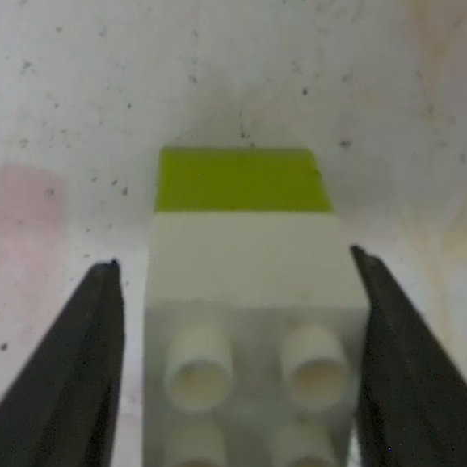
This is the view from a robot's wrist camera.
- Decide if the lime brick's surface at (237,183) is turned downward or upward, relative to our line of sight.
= Upward.
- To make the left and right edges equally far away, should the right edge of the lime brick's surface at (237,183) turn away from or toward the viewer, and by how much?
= Turn it 4 deg toward the viewer.
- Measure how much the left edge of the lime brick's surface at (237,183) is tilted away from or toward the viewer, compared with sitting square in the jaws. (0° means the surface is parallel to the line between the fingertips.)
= 2 deg toward the viewer.
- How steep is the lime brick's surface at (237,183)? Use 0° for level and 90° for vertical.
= 89 deg.
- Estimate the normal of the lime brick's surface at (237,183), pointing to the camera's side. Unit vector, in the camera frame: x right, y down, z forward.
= [0.04, -0.80, -0.59]
